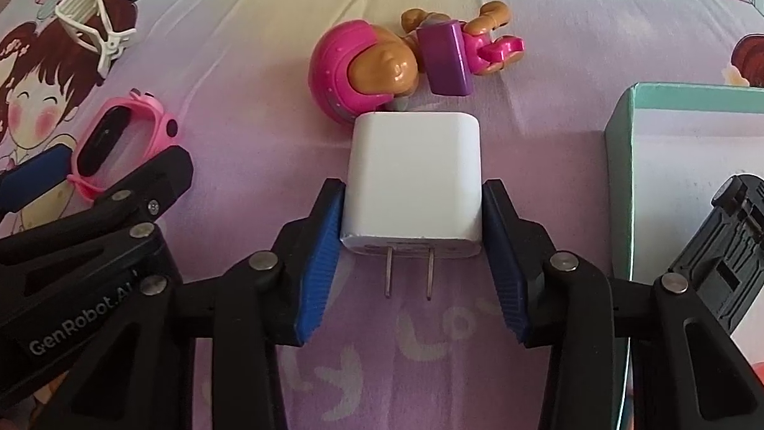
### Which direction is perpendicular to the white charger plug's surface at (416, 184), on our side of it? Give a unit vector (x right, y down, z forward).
x=-0.14, y=-0.29, z=-0.95

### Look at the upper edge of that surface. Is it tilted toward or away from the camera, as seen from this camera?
Away from the camera

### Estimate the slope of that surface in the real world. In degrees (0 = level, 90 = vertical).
1°

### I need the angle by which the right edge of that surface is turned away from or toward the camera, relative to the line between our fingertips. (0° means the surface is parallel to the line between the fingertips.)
5° toward the camera

